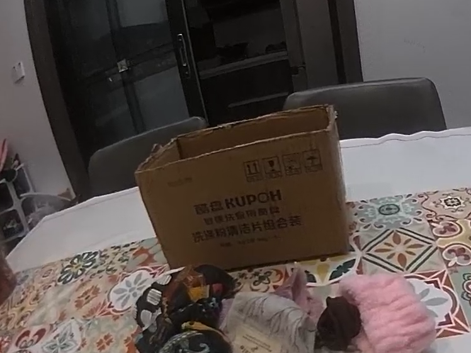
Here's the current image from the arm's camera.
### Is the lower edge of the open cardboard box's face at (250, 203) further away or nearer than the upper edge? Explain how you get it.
Normal (right, down, forward): [-0.23, 0.39, -0.89]
Result: further away

